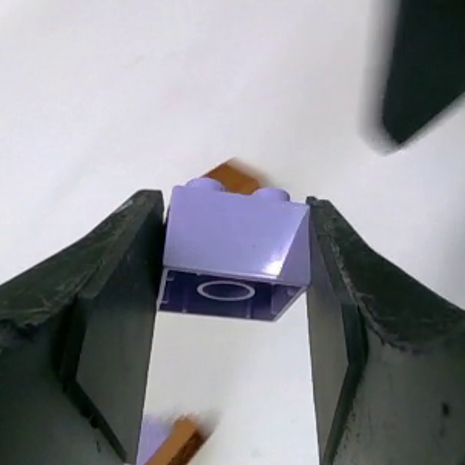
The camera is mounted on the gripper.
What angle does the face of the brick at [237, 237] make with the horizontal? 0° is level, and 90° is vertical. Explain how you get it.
Normal (right, down, forward): x=0.07, y=-0.25, z=-0.96
Up: x=-0.13, y=-0.51, z=-0.85
Result: 20°
